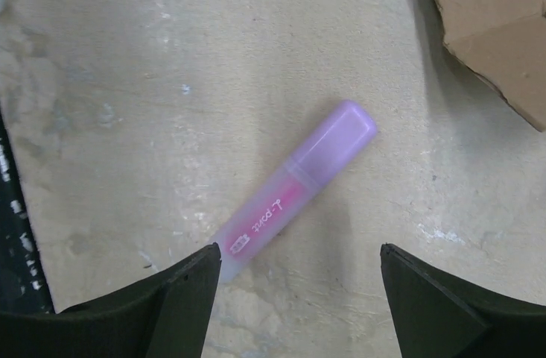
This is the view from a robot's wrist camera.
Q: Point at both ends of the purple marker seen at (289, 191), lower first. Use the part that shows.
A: (210, 272) and (365, 111)
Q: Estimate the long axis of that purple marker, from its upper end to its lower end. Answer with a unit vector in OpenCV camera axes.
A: [-0.66, 0.71, 0.25]
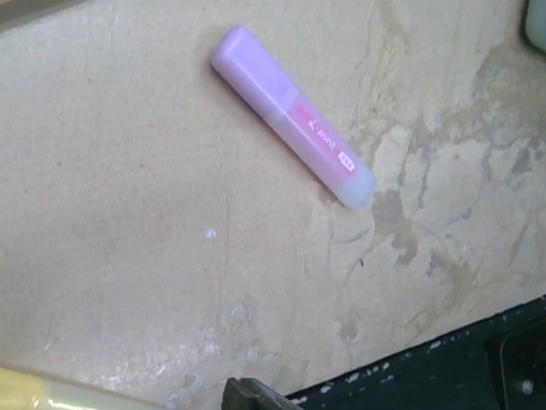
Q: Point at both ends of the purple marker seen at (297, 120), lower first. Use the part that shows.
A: (369, 202) and (223, 39)
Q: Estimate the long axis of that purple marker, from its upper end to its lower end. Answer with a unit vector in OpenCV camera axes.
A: [0.62, 0.63, 0.47]
